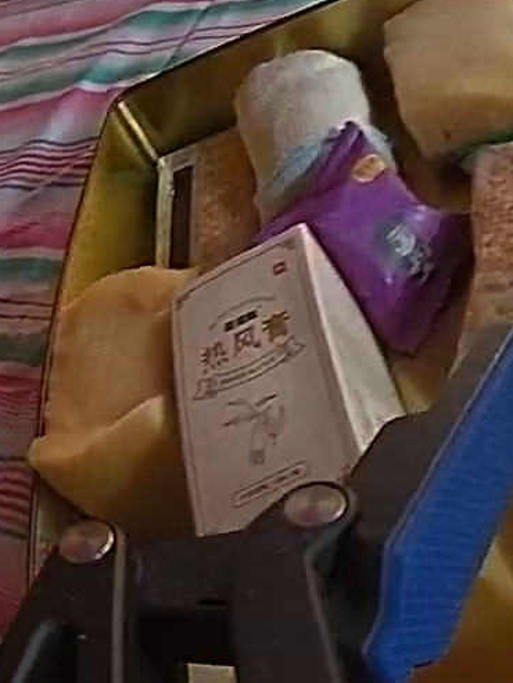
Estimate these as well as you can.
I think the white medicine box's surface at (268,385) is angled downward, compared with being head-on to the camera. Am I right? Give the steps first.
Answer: Normal (right, down, forward): [-0.51, -0.57, -0.65]
Result: no
